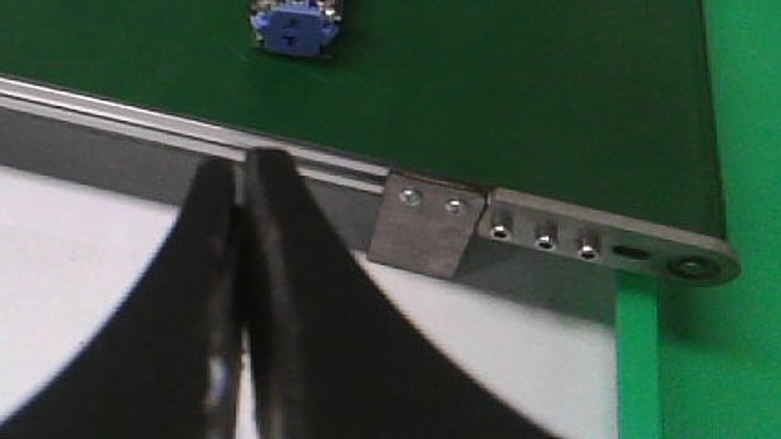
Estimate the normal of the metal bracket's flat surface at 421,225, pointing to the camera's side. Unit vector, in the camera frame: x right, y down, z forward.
x=-0.16, y=0.87, z=-0.47
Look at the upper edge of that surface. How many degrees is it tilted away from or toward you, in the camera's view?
toward by 62 degrees
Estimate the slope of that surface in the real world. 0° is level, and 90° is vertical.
88 degrees
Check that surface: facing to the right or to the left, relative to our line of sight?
left
